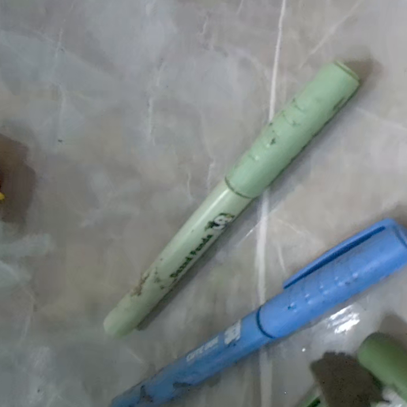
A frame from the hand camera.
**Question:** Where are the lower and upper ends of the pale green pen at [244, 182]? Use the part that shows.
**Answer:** [108, 333] and [348, 67]

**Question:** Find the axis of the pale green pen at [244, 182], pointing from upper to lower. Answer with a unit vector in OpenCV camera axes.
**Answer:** (-0.50, 0.65, 0.57)

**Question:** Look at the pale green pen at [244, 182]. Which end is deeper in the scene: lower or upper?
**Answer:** Lower

